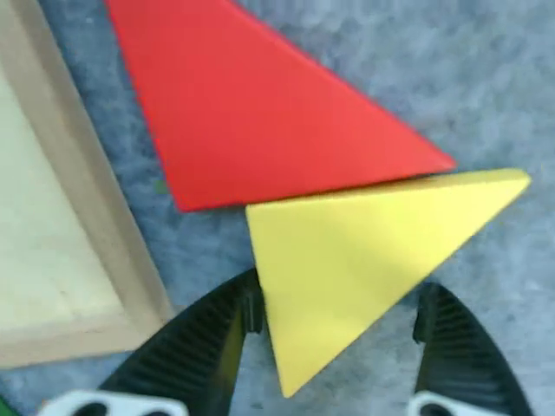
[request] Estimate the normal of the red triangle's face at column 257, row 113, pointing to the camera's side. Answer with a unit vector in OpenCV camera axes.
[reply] (-0.06, 0.41, -0.91)
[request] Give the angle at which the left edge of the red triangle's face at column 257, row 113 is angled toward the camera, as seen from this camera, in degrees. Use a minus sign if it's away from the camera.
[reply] -6
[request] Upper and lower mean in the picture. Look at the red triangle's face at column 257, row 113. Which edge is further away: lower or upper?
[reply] The lower edge.
